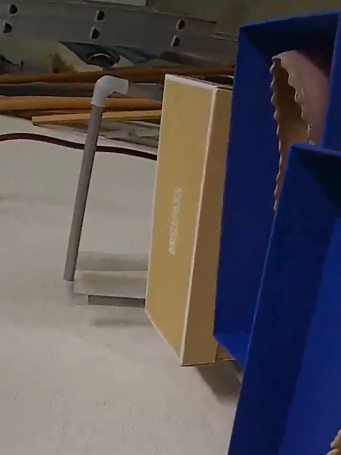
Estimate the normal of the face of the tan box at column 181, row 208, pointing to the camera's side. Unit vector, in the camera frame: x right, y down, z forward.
[-0.94, -0.03, -0.33]

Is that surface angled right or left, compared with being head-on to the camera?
Left

